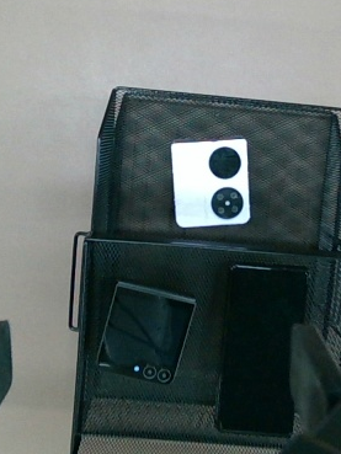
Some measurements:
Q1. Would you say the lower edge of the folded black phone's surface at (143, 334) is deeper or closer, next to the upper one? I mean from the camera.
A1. Deeper.

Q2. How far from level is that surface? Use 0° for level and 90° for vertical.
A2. 1 deg.

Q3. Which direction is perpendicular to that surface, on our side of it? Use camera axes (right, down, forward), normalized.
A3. [0.00, 0.19, -0.98]

